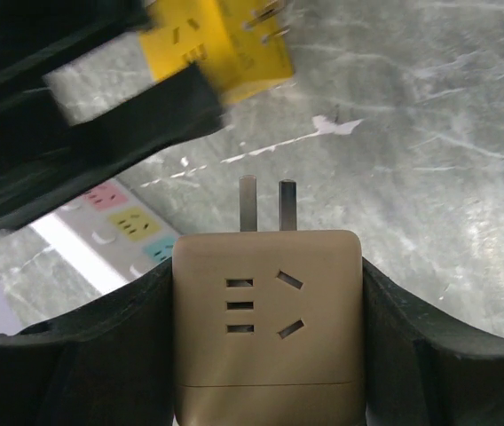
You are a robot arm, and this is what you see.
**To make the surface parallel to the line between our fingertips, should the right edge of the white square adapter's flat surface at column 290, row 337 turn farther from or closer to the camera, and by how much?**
0°

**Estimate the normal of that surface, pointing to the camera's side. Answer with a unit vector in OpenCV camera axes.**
[-0.11, -0.08, -0.99]

